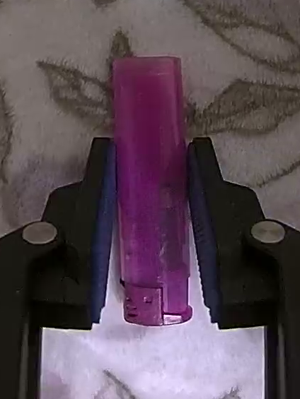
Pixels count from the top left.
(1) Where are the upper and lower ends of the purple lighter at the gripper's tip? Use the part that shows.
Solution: [144, 56] and [158, 325]
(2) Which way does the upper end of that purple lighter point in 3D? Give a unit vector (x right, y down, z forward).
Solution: (-0.05, -0.97, -0.24)
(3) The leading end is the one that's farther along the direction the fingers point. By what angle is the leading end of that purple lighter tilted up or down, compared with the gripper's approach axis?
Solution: 67° up
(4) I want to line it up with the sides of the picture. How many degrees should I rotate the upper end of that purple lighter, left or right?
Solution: Turn it 3° right
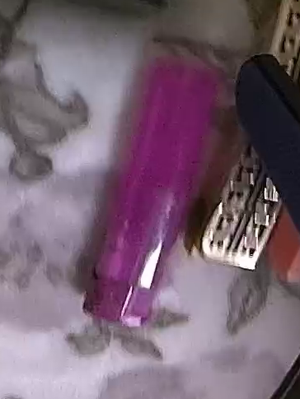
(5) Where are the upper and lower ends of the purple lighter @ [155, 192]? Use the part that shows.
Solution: [189, 58] and [111, 322]
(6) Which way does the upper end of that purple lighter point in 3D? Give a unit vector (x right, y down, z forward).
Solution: (0.25, -0.94, -0.22)
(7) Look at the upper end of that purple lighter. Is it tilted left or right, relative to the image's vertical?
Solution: Right
